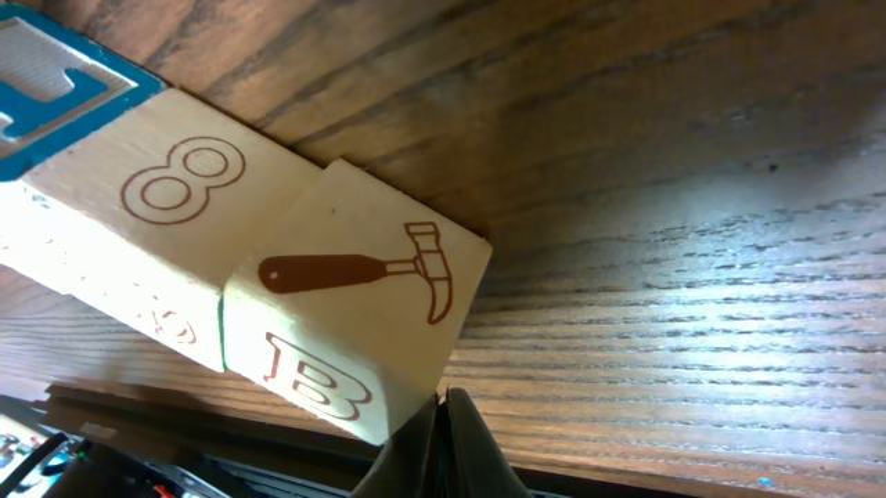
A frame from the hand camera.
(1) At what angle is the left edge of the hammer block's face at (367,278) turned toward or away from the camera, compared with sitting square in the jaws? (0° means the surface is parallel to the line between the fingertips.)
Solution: 16° toward the camera.
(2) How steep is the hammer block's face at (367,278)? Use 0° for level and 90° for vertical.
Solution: 82°.
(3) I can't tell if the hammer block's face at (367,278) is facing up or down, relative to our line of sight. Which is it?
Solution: Up.
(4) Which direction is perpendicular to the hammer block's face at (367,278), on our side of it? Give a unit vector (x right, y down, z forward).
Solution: x=0.28, y=-0.46, z=-0.84
